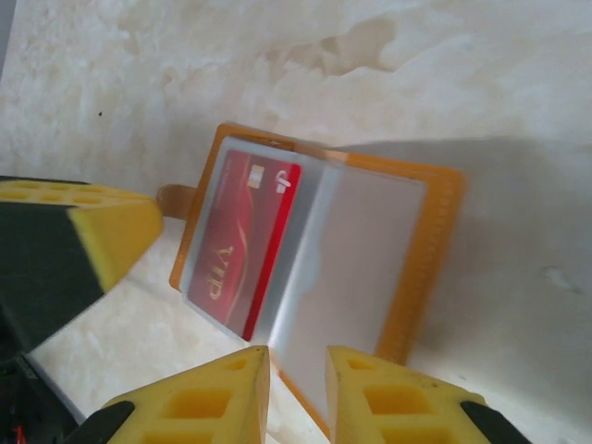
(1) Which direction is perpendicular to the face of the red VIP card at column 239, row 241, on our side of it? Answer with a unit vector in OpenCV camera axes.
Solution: x=-0.63, y=-0.12, z=-0.77
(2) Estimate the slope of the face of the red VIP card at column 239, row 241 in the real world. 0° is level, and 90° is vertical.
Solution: 5°
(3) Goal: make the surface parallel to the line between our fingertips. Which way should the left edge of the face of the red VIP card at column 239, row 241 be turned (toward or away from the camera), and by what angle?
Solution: Turn it toward the camera by 39°
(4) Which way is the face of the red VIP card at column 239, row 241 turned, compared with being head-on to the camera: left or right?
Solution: Left
